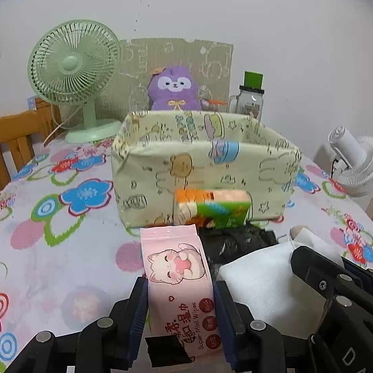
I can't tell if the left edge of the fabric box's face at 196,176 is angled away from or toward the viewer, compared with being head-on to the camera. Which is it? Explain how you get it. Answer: Normal (right, down, forward): x=0.16, y=0.55, z=-0.82
Result: Toward the viewer.
